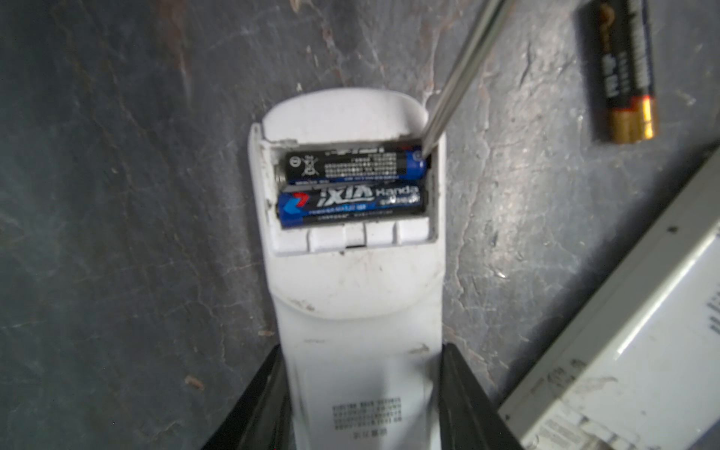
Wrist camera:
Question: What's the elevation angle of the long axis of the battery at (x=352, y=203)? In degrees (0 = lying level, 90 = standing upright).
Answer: 6°

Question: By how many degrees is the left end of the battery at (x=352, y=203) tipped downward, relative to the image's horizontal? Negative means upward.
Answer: 7

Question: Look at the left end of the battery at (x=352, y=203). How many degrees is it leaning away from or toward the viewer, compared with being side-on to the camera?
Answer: Toward by 2°

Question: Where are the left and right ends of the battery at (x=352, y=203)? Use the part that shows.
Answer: (x=277, y=212) and (x=425, y=193)

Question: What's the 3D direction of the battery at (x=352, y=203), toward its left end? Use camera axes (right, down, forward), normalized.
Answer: [-0.99, 0.13, -0.06]

